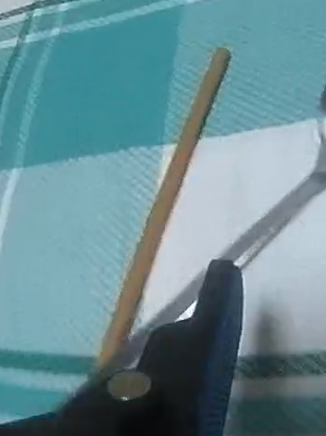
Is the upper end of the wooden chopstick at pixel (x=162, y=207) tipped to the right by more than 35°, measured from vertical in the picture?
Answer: no
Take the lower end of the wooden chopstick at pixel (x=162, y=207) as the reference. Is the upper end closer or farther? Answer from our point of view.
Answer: farther
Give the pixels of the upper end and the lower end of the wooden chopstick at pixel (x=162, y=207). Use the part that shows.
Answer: (x=225, y=48) and (x=105, y=368)
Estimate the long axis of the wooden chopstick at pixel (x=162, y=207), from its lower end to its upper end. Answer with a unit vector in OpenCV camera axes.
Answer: x=0.34, y=-0.90, z=0.27
